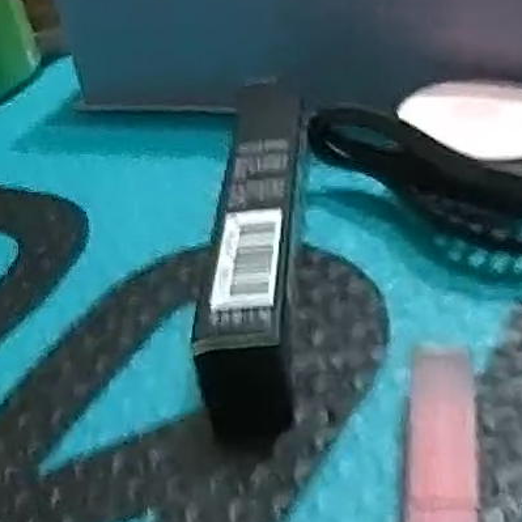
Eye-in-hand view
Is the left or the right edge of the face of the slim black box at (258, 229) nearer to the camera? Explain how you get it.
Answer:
Normal (right, down, forward): x=-0.18, y=-0.79, z=-0.59
Result: the right edge
